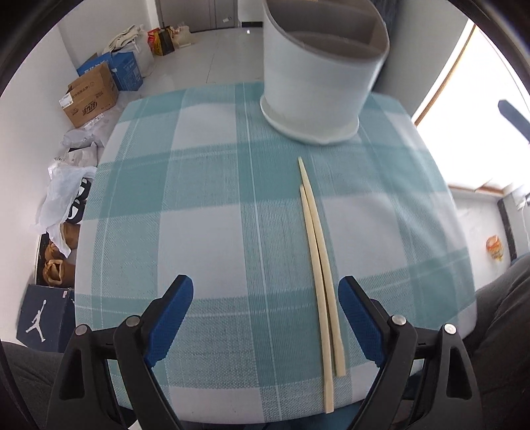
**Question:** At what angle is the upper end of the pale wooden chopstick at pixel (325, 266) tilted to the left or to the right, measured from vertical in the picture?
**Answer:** left by 11°

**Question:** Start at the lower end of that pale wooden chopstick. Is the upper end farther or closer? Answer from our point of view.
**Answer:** farther

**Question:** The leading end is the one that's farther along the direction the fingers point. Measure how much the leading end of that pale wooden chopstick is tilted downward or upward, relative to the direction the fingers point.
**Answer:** up by 54°

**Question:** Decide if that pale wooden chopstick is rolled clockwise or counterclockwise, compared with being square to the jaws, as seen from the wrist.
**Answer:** CCW

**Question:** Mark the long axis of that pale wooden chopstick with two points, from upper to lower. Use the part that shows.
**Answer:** (299, 157) and (340, 376)

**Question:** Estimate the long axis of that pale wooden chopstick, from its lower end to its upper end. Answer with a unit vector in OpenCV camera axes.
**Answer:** (-0.13, -0.91, 0.40)

